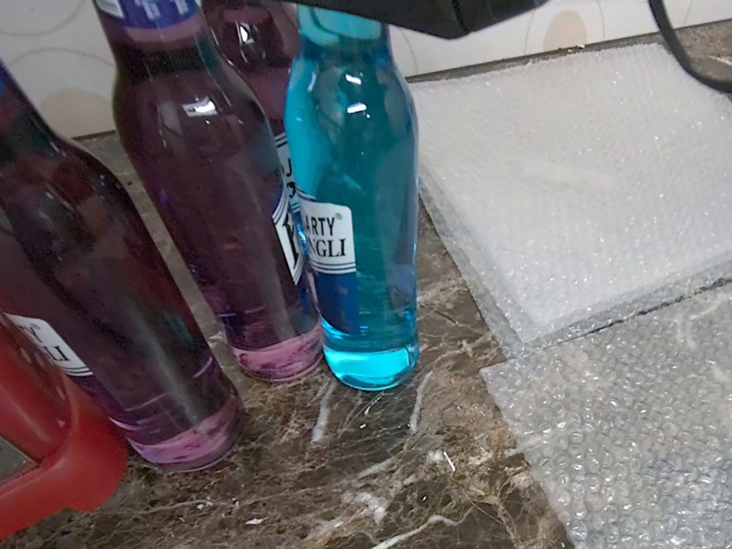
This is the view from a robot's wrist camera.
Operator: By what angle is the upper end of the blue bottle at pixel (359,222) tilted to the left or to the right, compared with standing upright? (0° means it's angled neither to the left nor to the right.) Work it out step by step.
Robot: Ends: upper (334,9); lower (379,389)
Axis, lower to upper (right, down, forward): x=-0.06, y=-0.76, z=-0.64
Up: x=-0.09, y=-0.72, z=-0.69
Result: right by 2°
